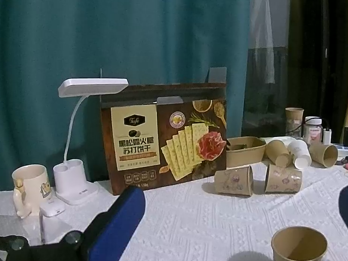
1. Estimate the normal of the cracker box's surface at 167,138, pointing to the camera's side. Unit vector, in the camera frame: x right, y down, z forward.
x=0.33, y=0.20, z=-0.92
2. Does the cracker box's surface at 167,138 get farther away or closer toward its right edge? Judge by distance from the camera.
Farther away
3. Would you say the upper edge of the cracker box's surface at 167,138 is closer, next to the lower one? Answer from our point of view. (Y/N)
Y
